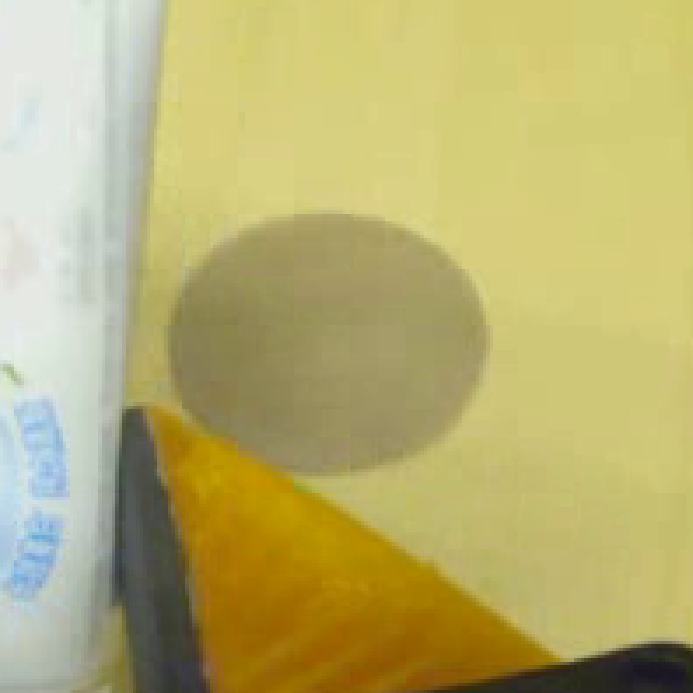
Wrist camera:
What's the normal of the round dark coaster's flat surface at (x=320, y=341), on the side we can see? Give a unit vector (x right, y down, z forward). [0.10, -0.39, -0.91]
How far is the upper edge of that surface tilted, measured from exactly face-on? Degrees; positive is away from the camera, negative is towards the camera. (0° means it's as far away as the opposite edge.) 24
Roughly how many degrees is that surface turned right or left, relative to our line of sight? 5° right
